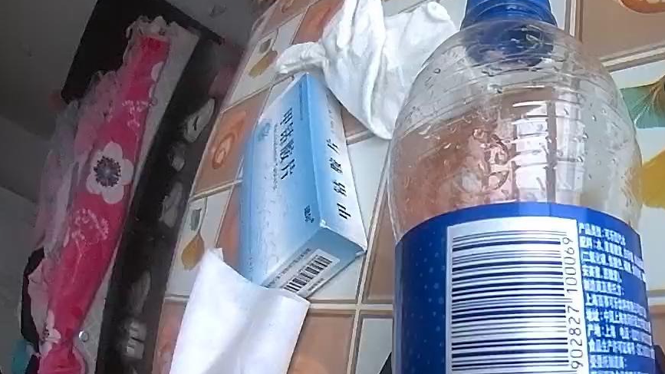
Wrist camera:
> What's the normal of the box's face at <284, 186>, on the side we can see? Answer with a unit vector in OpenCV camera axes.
(-0.75, -0.41, -0.52)
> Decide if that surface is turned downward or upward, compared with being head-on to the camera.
Up.
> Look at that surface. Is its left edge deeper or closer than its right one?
Deeper.
